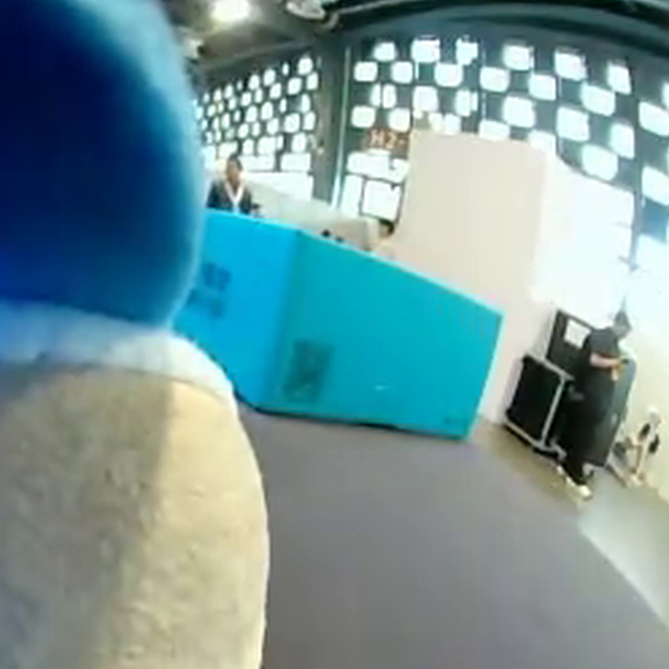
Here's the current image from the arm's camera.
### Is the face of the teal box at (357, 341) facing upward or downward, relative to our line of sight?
downward

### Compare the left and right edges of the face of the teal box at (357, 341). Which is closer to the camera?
the left edge

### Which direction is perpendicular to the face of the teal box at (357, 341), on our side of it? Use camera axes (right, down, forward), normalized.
x=0.63, y=0.28, z=-0.73

